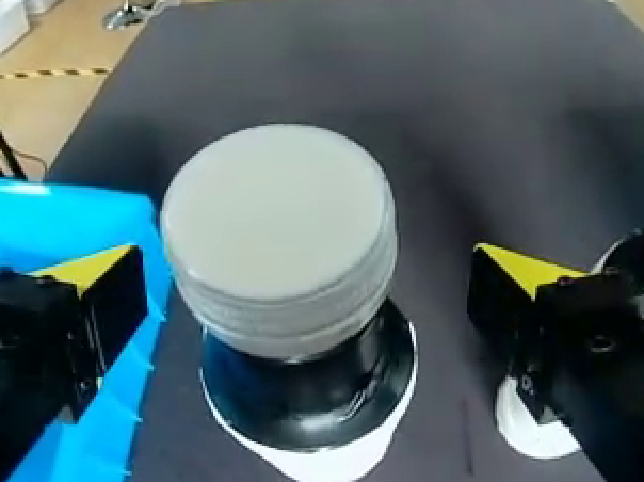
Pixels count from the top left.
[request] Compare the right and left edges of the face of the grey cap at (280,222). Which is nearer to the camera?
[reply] The right edge.
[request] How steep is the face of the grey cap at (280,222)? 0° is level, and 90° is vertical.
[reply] 5 degrees.
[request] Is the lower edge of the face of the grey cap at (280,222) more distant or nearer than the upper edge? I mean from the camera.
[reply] Nearer.
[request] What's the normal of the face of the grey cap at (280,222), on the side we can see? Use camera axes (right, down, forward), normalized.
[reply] [-0.07, -0.51, -0.86]
